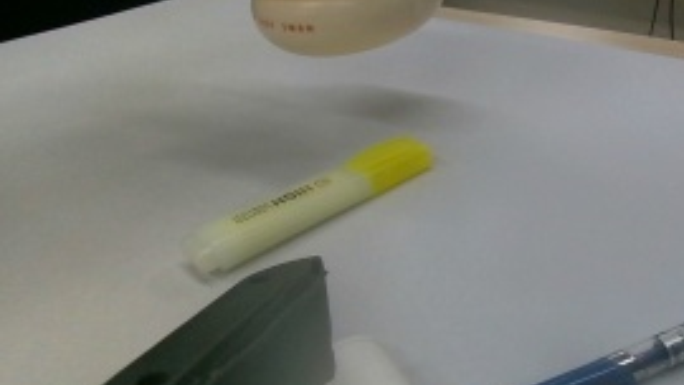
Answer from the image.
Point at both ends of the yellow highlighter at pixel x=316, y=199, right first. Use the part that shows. x=427, y=144 and x=190, y=261
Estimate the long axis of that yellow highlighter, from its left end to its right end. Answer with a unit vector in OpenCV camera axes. x=0.80, y=-0.43, z=0.41
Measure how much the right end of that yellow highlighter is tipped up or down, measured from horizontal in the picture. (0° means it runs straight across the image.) up by 26°
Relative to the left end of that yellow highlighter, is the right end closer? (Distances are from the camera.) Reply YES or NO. NO
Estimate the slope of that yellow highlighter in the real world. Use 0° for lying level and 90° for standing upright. 1°
